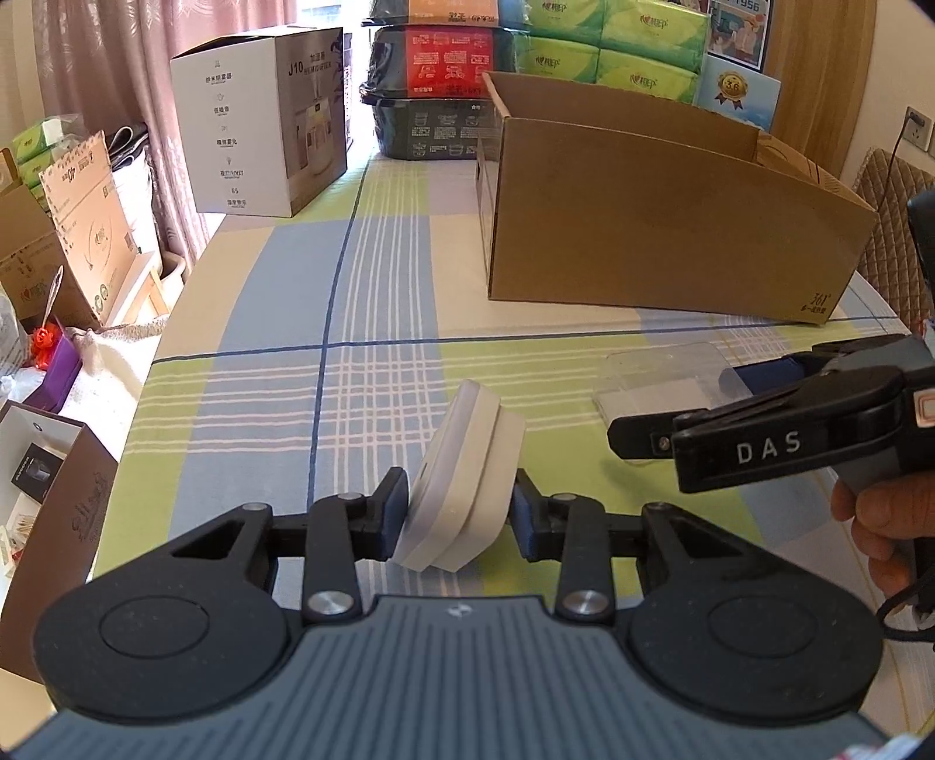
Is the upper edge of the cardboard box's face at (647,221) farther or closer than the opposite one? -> Closer.
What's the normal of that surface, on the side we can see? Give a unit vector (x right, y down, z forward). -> [0.02, 0.76, -0.65]
